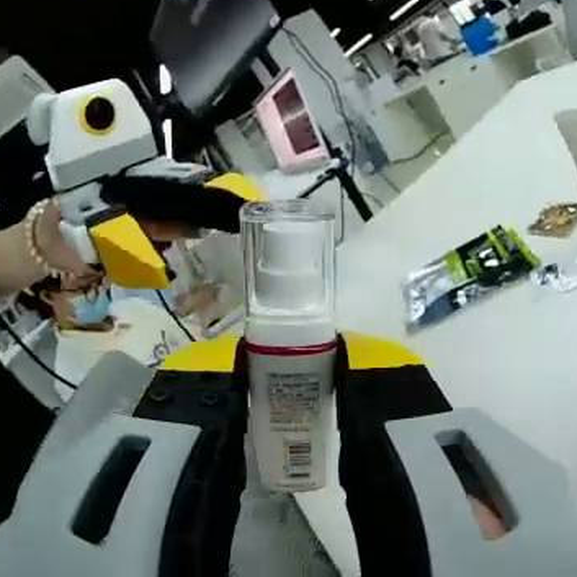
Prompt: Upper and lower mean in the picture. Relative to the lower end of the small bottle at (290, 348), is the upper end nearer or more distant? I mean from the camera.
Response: nearer

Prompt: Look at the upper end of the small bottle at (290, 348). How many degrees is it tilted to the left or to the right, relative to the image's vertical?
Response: 2 deg left

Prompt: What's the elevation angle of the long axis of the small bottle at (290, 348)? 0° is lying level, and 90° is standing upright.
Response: 58 deg

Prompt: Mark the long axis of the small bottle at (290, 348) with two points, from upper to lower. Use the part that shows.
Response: (286, 202) and (294, 490)

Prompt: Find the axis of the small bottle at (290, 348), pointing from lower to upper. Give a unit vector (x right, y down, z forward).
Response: [-0.02, -0.96, -0.28]

